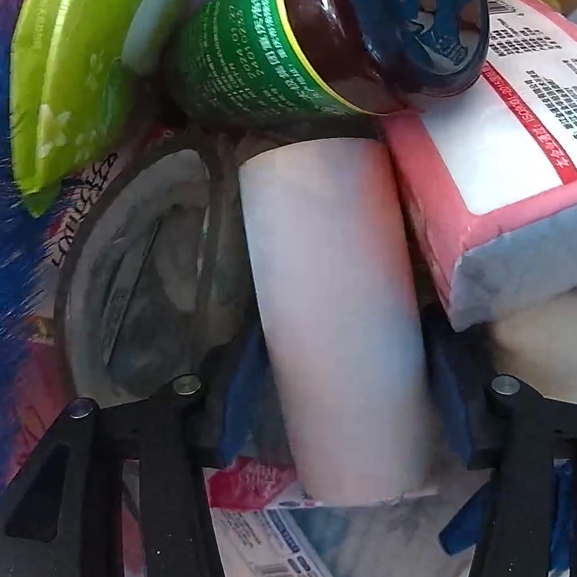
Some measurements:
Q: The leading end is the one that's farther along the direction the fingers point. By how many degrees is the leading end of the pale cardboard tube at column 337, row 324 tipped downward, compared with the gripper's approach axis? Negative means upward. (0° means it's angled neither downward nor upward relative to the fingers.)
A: -69
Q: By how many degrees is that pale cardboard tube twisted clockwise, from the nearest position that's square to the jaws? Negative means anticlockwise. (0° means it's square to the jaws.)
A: -10
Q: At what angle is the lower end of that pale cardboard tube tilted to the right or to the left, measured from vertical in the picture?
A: 10 degrees right
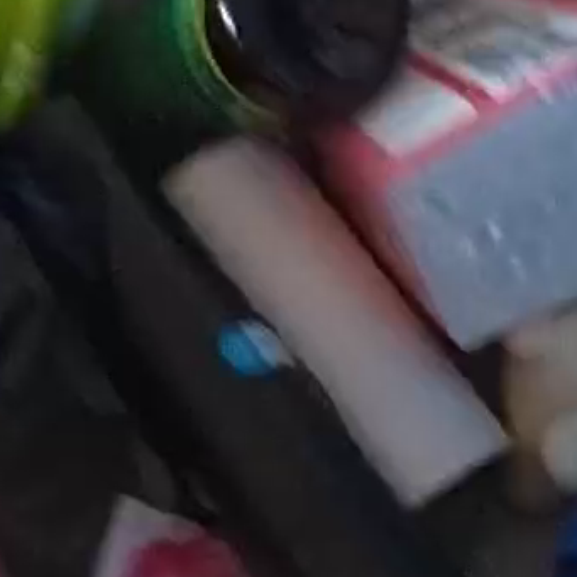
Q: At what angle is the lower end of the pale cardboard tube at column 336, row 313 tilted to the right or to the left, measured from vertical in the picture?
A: 38 degrees right
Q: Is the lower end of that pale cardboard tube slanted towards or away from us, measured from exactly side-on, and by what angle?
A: 18 degrees towards
